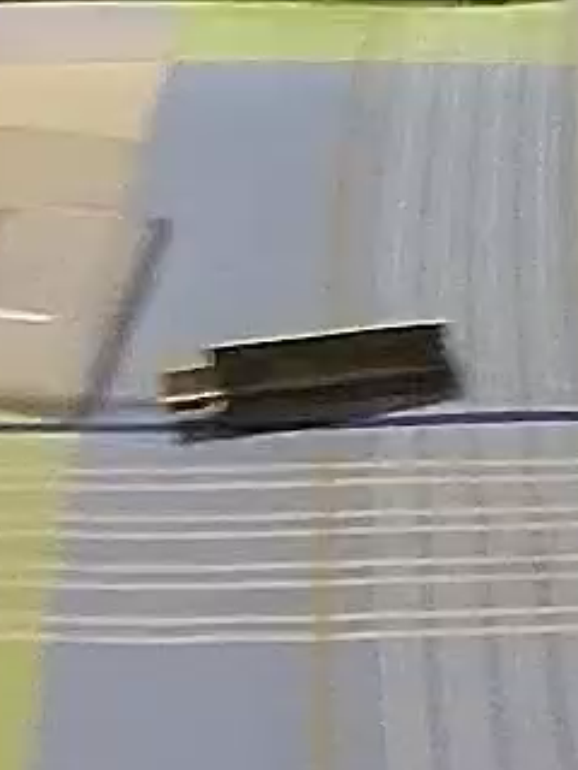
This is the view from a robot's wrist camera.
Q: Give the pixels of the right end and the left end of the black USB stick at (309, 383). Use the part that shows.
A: (459, 363) and (160, 404)
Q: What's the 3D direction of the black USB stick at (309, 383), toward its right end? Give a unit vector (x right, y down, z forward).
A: [0.99, -0.13, 0.10]
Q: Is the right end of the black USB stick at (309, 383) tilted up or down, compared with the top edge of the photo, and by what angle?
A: 8 deg up.
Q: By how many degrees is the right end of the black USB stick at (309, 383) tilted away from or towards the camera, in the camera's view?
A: 6 deg away from the camera.
